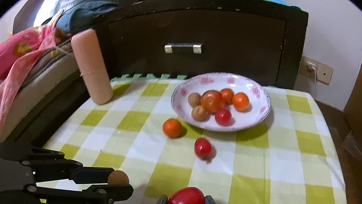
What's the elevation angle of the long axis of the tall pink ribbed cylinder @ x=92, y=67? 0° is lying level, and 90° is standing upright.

86°

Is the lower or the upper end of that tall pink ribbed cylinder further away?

lower

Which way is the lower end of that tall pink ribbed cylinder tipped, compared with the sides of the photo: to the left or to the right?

right

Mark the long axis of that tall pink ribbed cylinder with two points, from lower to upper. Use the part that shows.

x=105, y=103 and x=81, y=32

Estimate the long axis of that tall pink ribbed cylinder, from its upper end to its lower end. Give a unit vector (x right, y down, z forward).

[0.08, 0.83, 0.55]

